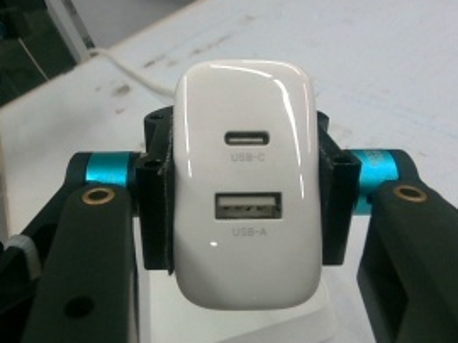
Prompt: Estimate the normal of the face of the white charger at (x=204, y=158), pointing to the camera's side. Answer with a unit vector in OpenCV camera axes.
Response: [0.01, -0.12, -0.99]

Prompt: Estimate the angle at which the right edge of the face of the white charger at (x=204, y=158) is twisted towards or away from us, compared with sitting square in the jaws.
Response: 4 degrees towards.

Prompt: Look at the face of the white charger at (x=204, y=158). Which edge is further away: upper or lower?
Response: Upper.

